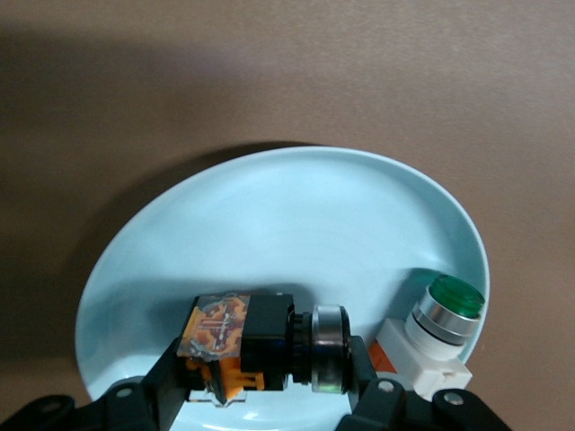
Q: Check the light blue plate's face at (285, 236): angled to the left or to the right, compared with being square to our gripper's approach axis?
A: Right
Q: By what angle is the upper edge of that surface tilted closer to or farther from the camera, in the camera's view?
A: Closer by 29°
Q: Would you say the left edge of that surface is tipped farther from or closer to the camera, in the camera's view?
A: Closer
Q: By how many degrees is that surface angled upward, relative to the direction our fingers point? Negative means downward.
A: -21
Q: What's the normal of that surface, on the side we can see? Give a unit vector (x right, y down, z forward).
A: [0.18, 0.42, -0.89]
